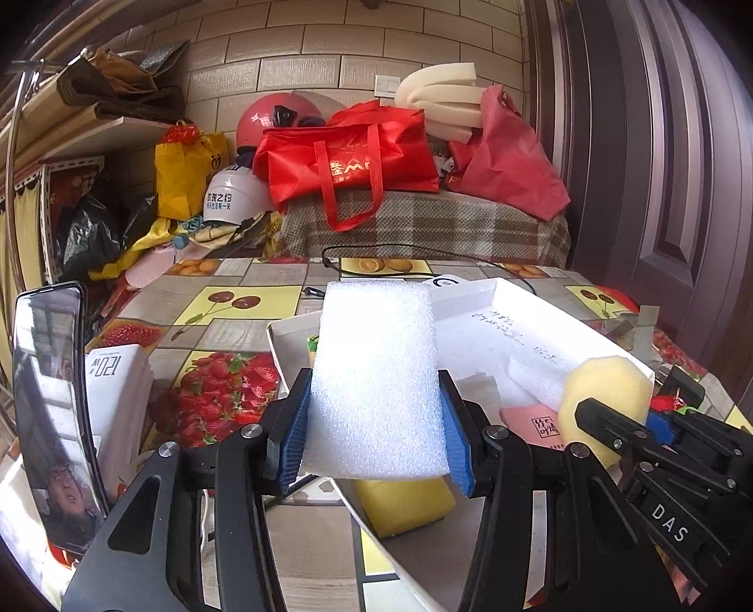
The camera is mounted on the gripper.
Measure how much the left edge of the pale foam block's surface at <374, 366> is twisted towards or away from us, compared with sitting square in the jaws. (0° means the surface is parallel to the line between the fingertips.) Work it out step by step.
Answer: Normal (right, down, forward): x=0.04, y=-0.61, z=-0.79
Line between the fingertips: x=1.00, y=0.01, z=0.03
Result: towards us by 1 degree
